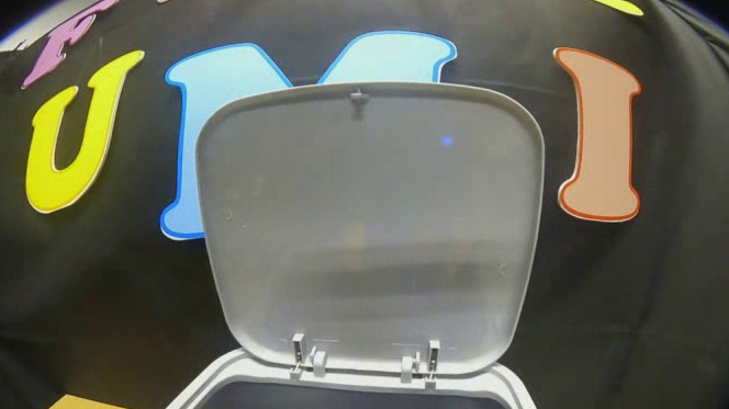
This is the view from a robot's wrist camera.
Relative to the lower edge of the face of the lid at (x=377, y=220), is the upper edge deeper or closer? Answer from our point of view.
closer
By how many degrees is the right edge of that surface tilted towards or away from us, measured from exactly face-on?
6° towards
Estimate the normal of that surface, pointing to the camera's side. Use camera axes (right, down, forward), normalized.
(-0.13, 0.14, -0.98)
